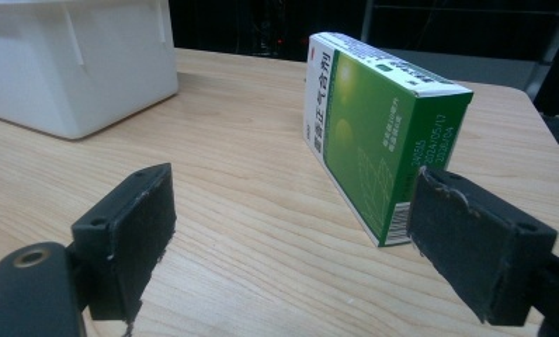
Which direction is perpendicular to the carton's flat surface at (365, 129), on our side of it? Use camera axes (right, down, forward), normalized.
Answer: x=-0.97, y=0.13, z=-0.23
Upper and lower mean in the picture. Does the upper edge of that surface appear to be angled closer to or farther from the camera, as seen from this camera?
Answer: closer to the camera
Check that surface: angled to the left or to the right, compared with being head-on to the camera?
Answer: to the left
